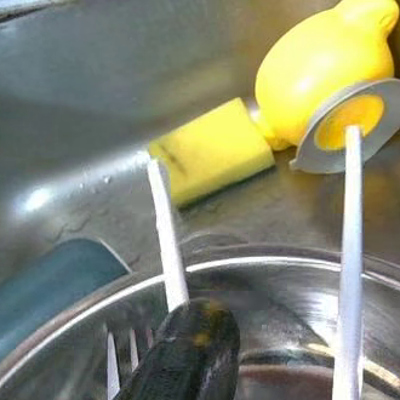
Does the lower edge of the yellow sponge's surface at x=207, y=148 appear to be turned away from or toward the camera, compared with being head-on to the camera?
toward

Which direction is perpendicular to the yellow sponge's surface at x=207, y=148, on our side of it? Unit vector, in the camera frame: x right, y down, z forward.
x=-0.36, y=-0.47, z=-0.80

